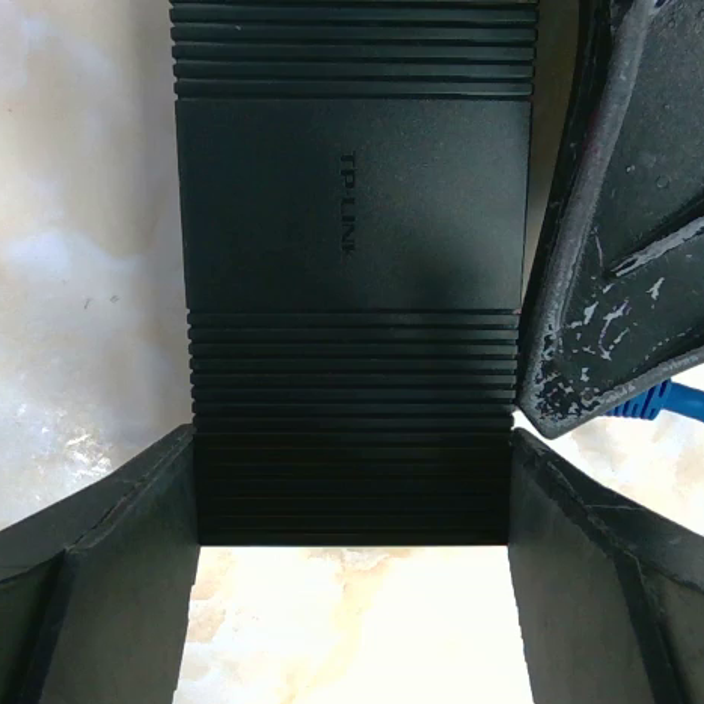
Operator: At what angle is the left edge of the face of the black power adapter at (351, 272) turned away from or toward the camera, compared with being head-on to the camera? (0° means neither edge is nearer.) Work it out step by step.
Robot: Normal (right, down, forward): [0.03, 0.18, -0.98]
Result: 2 deg toward
